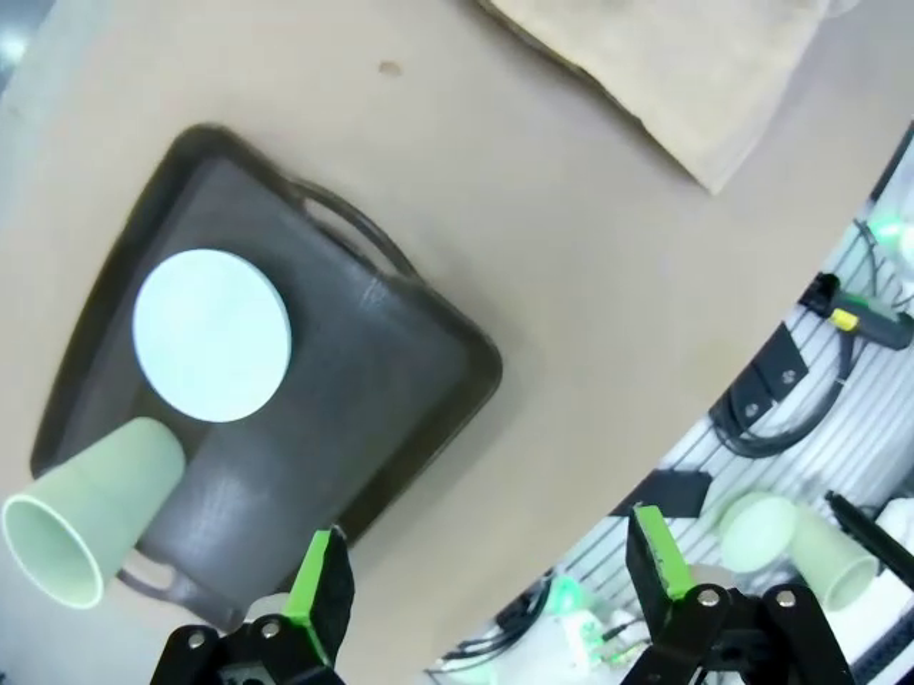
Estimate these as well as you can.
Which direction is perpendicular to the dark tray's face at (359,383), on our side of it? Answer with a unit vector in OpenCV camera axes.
x=0.02, y=0.26, z=-0.97
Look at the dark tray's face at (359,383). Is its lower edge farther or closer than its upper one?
farther
